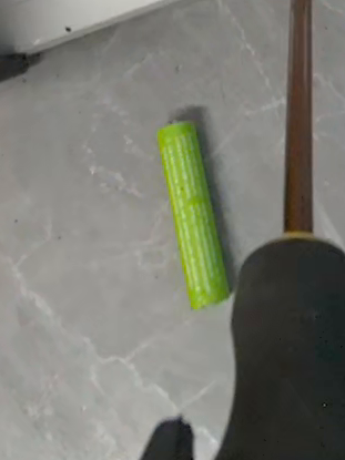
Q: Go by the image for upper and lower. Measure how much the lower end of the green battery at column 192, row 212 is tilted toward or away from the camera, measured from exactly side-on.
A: Toward the camera by 4°.
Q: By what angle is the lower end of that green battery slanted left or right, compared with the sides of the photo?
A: Right by 11°.
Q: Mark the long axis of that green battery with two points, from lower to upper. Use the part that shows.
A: column 211, row 305 and column 175, row 122
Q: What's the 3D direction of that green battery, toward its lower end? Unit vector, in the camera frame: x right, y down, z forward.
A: x=0.22, y=0.97, z=-0.06
